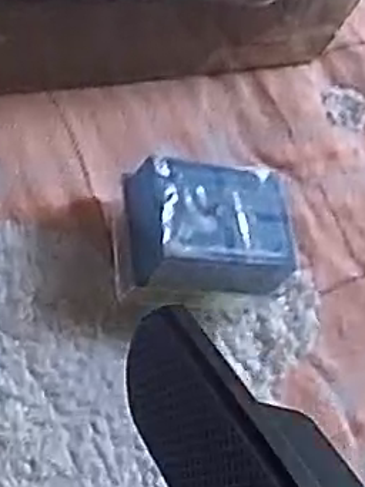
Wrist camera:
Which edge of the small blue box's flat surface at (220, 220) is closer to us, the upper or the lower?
the lower edge
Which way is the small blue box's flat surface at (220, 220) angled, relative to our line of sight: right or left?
right
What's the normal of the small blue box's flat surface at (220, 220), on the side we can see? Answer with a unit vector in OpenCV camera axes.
(0.47, -0.43, -0.77)
